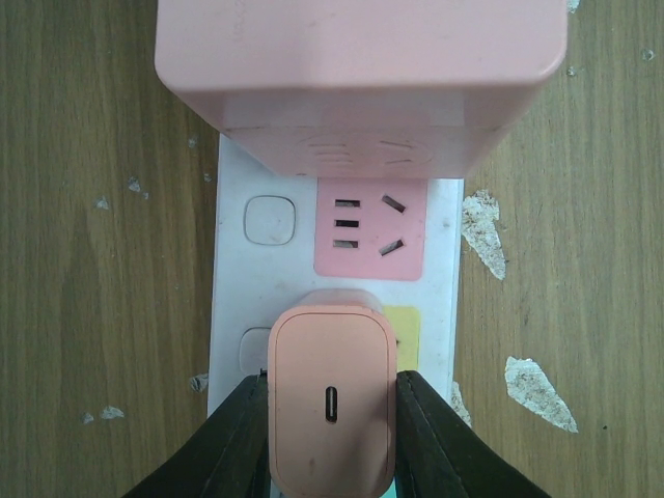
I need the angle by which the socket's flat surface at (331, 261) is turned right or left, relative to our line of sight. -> 3 degrees left
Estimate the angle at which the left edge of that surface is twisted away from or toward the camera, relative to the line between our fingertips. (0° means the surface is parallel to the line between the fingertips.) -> 3 degrees away from the camera
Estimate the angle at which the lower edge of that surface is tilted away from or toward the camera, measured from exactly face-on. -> 2 degrees away from the camera
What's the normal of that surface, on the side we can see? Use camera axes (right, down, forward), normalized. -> x=-0.05, y=0.01, z=-1.00
